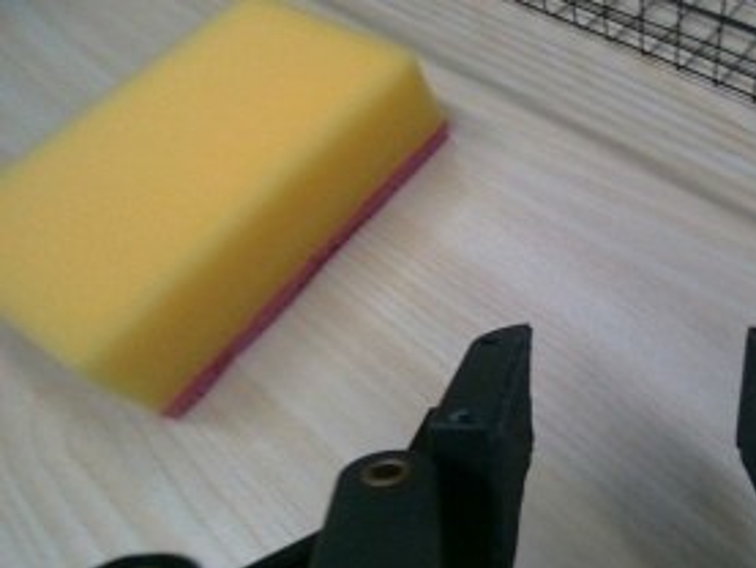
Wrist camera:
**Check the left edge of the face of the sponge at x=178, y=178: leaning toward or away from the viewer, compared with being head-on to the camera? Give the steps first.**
Normal (right, down, forward): [-0.35, -0.52, -0.78]
Result: away

